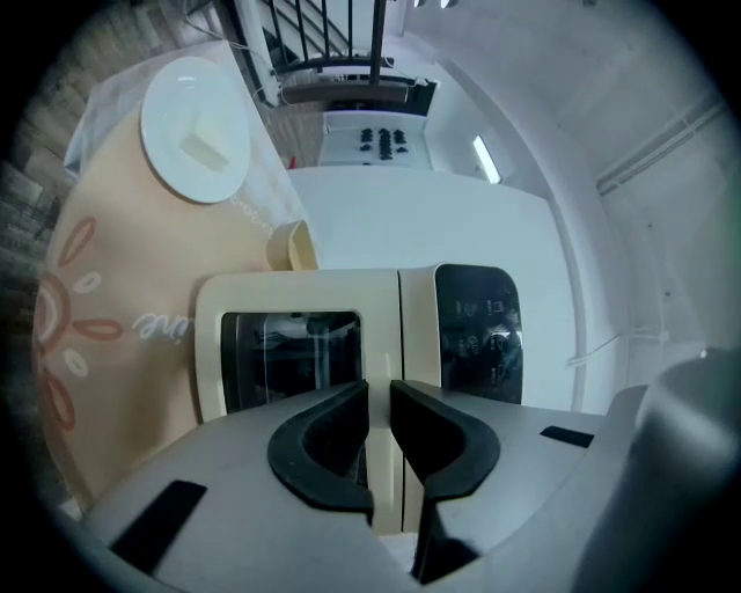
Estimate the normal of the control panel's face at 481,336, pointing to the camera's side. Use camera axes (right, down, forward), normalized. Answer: x=0.06, y=-0.15, z=-0.99
